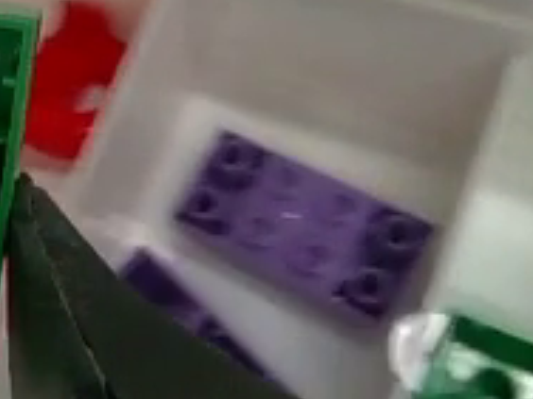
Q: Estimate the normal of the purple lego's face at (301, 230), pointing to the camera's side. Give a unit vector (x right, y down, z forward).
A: [-0.05, -0.29, -0.95]
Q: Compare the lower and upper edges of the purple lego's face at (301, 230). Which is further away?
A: Upper.
